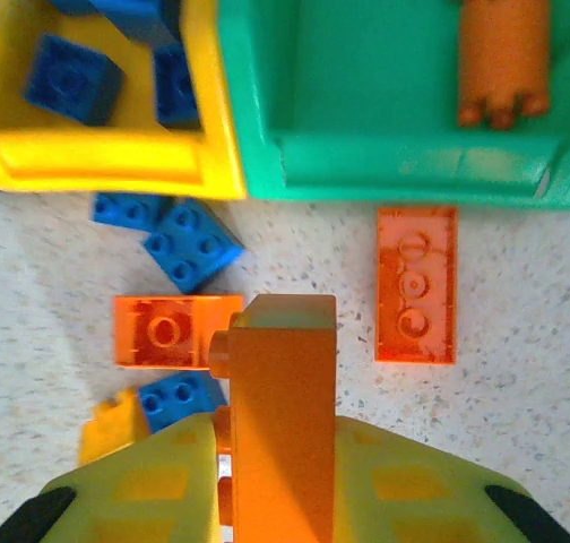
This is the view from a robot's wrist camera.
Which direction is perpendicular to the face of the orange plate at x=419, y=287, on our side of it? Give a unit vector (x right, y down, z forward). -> [-0.14, -0.09, -0.99]
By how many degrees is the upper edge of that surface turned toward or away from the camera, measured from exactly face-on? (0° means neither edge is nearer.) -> away from the camera by 3 degrees
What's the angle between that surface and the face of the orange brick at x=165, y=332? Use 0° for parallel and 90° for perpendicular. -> 6 degrees
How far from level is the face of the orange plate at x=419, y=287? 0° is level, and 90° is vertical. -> 6 degrees
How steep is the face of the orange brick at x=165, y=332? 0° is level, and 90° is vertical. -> 1 degree
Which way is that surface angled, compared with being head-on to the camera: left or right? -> left
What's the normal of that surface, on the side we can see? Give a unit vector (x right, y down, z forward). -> [-0.19, 0.00, -0.98]
